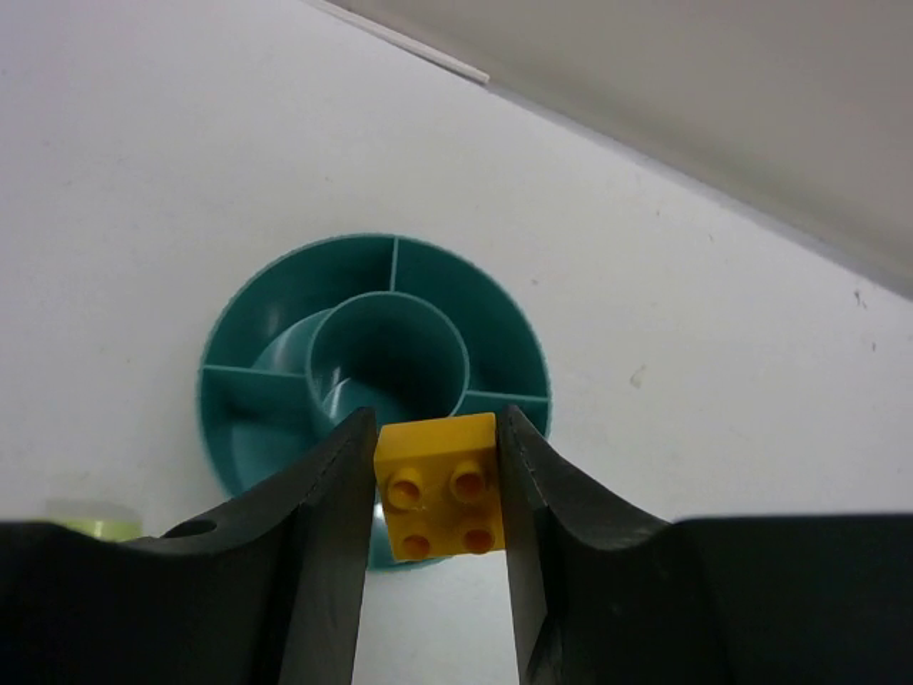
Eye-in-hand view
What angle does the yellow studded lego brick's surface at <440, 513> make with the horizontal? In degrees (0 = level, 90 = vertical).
39 degrees
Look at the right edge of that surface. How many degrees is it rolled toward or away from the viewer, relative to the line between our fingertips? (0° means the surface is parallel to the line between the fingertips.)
1 degree away from the viewer
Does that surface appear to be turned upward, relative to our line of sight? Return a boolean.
false
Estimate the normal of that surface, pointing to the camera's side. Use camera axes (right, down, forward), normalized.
x=0.00, y=0.25, z=-0.97
